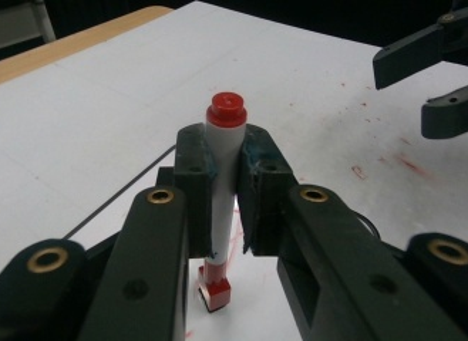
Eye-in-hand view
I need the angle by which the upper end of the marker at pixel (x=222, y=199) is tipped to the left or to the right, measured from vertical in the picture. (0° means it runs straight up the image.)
4° right

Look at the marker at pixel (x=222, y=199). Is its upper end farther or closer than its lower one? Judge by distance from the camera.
closer

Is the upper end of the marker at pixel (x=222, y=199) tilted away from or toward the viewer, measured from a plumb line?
away

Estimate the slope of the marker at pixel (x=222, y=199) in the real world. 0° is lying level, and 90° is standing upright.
77°

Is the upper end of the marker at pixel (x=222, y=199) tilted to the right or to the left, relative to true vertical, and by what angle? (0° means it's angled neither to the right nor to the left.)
1° left

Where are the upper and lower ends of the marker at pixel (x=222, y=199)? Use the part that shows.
(x=229, y=92) and (x=215, y=312)

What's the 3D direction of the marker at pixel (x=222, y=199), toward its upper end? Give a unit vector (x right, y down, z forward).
[0.07, -0.85, -0.52]

